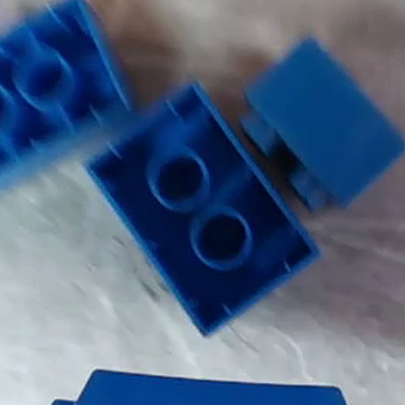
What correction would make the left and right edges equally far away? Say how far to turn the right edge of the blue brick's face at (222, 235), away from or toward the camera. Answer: Turn it away from the camera by 7 degrees
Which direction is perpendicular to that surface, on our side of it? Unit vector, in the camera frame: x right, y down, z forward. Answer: [-0.15, 0.00, -0.99]
